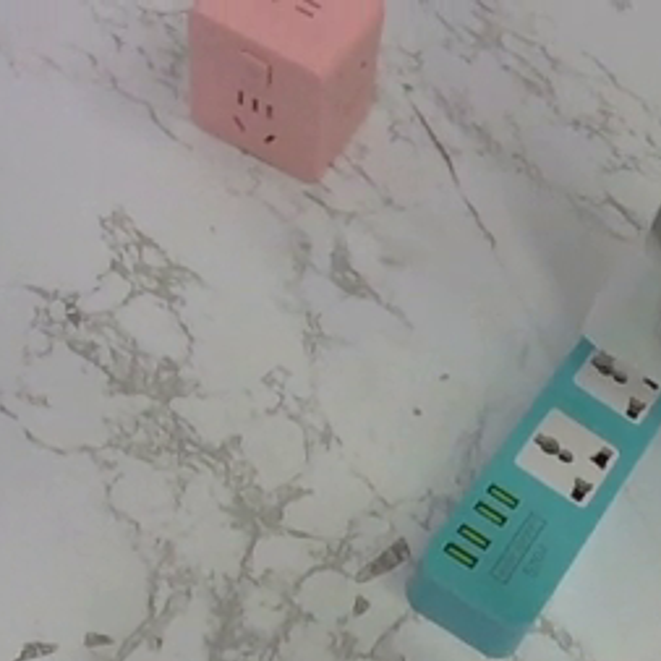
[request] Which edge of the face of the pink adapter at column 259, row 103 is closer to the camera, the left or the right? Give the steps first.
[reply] Normal (right, down, forward): (-0.44, 0.69, -0.57)
Result: the right edge
